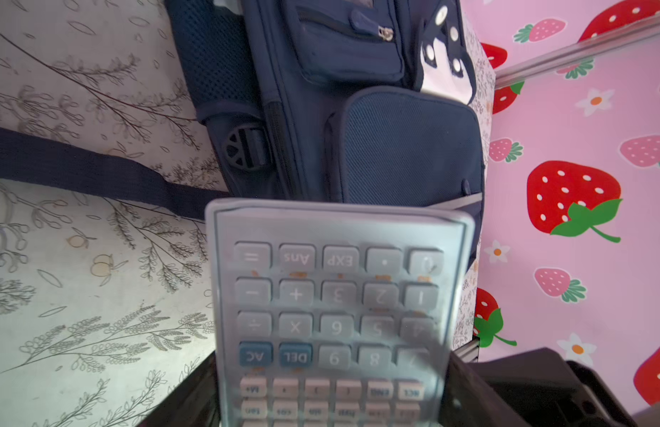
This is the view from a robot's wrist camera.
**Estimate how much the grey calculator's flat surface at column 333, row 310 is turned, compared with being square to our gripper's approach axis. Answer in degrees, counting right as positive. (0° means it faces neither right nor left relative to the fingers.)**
2

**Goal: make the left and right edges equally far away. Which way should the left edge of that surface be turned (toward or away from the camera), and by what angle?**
turn it 4° away from the camera

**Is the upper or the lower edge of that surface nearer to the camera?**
upper

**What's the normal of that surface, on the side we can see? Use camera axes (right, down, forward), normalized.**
(0.04, 0.15, -0.99)

